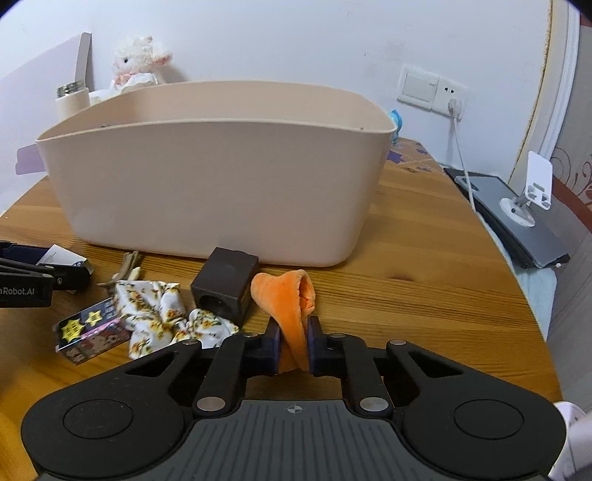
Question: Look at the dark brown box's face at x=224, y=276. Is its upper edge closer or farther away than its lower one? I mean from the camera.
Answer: Farther away

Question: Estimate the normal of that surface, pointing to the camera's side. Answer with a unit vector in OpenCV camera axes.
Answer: [0.11, -0.77, -0.63]

